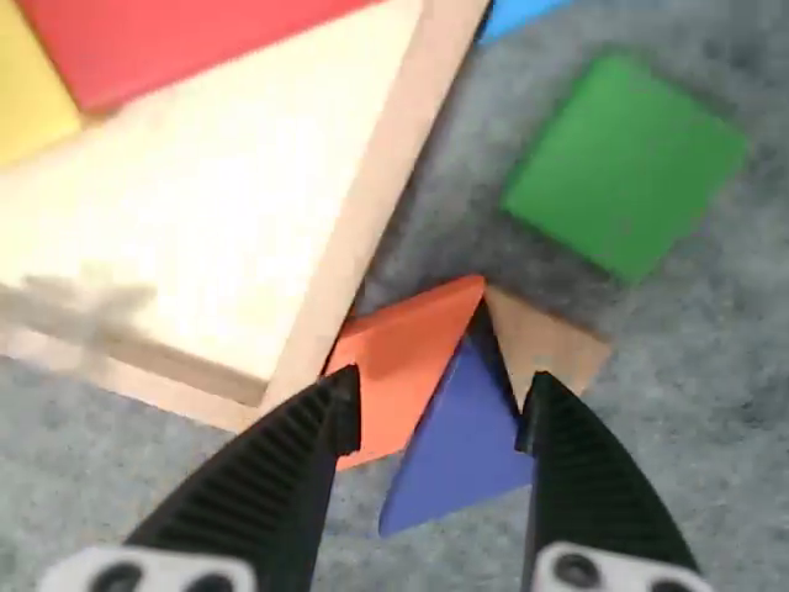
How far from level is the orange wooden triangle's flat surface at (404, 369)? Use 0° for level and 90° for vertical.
1°

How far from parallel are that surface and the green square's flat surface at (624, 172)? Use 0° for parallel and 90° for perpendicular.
3°

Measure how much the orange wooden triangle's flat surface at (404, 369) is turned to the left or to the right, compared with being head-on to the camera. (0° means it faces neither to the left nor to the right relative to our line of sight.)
0°

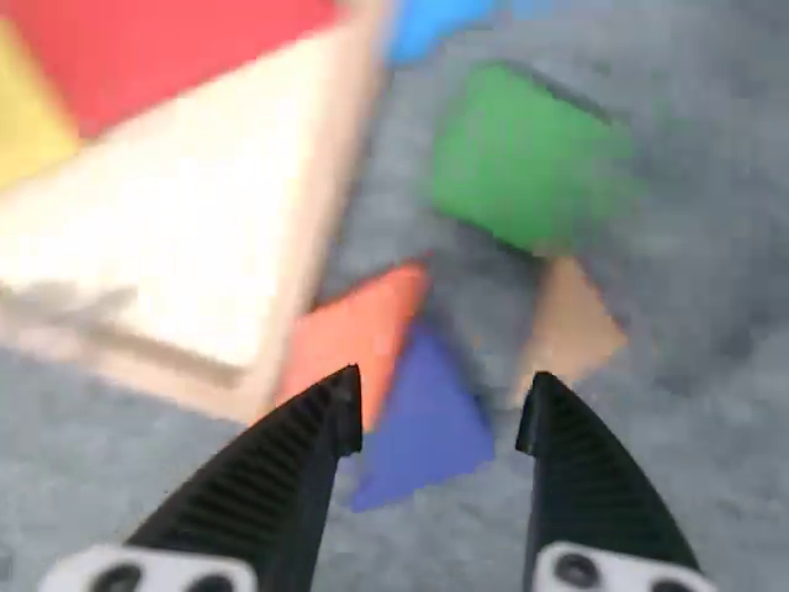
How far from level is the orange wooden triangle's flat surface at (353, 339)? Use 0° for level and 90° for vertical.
5°

